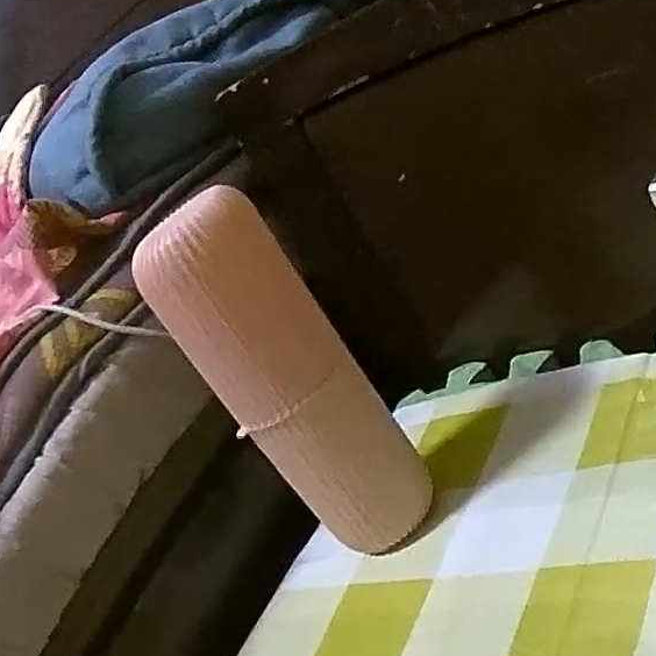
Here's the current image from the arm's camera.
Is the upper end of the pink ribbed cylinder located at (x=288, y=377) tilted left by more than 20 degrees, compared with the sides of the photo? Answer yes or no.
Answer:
Yes
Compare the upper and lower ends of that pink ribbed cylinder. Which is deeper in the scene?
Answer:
Lower
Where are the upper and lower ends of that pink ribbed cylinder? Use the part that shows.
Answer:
(x=175, y=210) and (x=410, y=541)
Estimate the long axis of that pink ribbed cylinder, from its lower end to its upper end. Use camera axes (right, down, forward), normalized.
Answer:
(-0.53, -0.78, -0.34)
